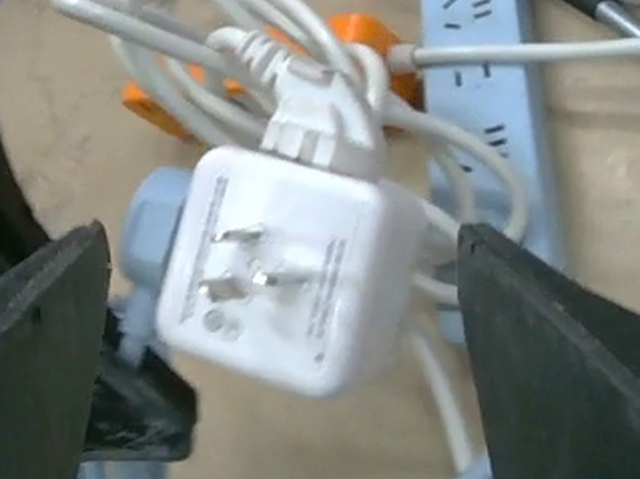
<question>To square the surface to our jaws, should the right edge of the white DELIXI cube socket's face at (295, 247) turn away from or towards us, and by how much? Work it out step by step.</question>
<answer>Normal (right, down, forward): (-0.24, 0.02, -0.97)
Line between the fingertips: (1.00, 0.00, 0.03)
Result: Turn it 16 deg away from us</answer>
